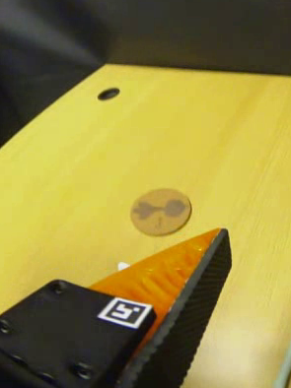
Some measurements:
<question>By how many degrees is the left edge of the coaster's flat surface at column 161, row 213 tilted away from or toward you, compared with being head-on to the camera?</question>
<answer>22 deg away.</answer>
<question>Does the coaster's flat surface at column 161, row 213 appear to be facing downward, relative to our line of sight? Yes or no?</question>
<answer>No.</answer>
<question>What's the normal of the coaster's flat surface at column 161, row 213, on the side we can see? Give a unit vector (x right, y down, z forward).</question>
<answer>(-0.33, -0.60, -0.73)</answer>
